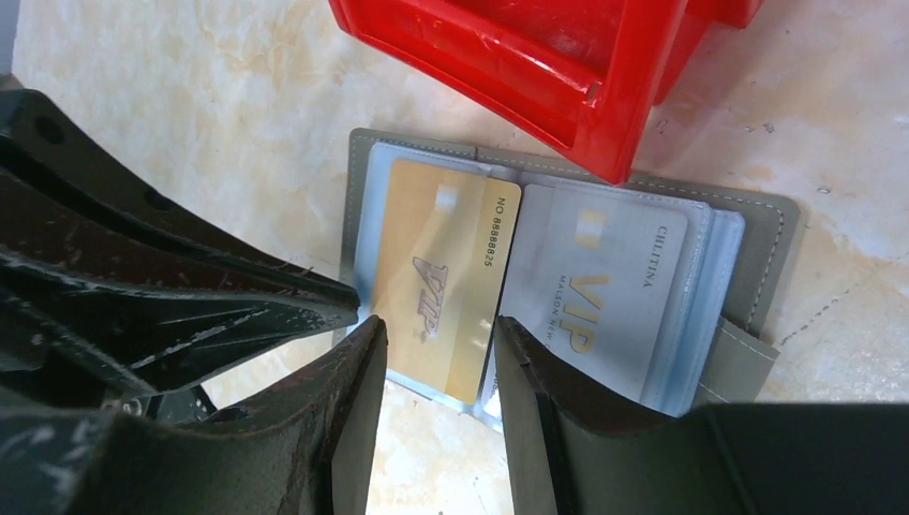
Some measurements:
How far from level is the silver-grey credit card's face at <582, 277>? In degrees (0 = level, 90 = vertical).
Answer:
8°
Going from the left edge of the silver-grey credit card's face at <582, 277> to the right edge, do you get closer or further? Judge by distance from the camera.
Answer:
closer
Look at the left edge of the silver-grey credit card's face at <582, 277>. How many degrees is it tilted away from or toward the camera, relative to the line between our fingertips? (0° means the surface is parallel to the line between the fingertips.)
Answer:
away from the camera by 40°
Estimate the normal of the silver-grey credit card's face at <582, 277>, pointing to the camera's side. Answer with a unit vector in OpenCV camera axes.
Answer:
[-0.63, 0.00, -0.78]
